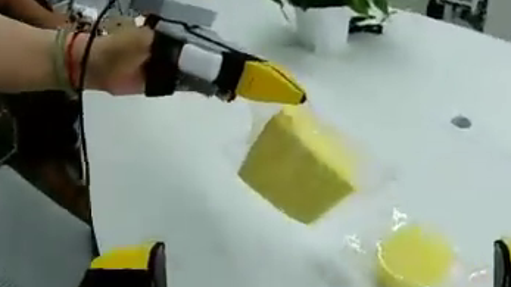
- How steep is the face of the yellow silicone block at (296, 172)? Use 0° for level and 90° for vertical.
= 70°
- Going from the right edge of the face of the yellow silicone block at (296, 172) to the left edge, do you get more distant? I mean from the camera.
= Yes
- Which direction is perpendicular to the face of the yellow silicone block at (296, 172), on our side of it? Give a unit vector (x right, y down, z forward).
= x=-0.42, y=0.30, z=-0.86
